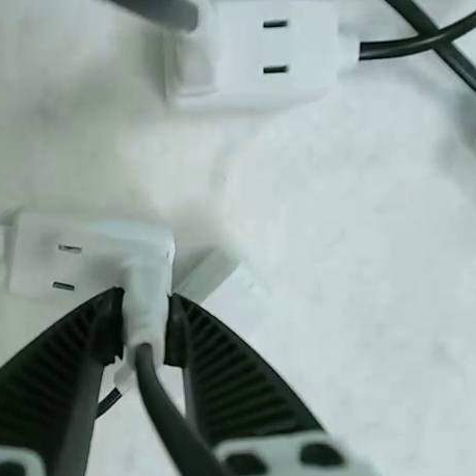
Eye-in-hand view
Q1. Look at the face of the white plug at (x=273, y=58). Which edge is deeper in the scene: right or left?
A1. right

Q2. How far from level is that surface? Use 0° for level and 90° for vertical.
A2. 4 degrees

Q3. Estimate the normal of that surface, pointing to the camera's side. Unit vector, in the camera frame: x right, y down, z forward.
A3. x=0.17, y=0.10, z=-0.98

